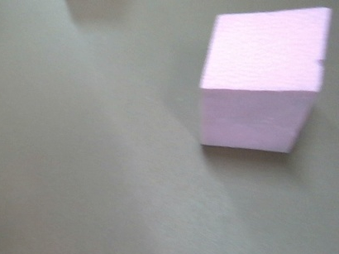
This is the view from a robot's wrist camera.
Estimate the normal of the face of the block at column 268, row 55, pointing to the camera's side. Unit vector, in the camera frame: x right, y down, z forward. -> [-0.12, -0.54, -0.83]
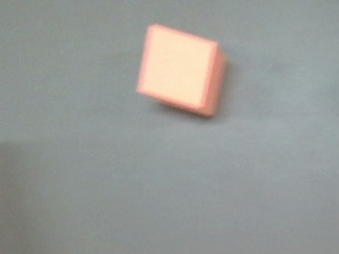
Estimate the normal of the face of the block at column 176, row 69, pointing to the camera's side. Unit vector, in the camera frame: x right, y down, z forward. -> [-0.25, -0.10, -0.96]
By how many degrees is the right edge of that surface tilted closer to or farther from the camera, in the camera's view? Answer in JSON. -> {"direction": "closer", "degrees": 13}
